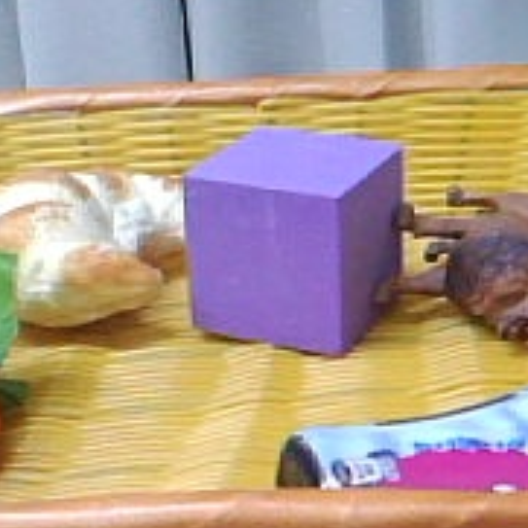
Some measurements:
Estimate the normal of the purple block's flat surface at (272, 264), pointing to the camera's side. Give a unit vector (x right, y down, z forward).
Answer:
x=-0.45, y=0.40, z=-0.80
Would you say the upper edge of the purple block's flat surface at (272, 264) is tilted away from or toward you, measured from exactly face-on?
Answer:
toward me
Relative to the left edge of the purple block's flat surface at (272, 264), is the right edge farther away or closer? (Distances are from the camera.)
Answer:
closer
